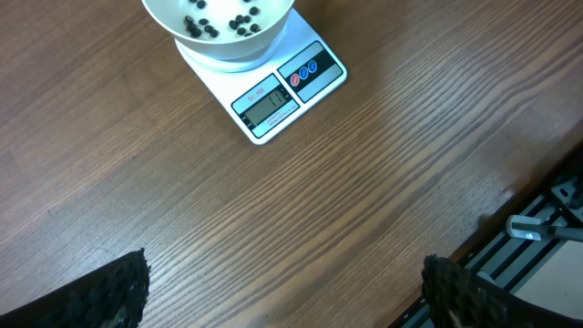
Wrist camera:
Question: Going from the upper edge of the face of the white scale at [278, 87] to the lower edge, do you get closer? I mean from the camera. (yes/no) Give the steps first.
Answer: Normal (right, down, forward): [0.09, -0.10, -0.99]
Result: yes

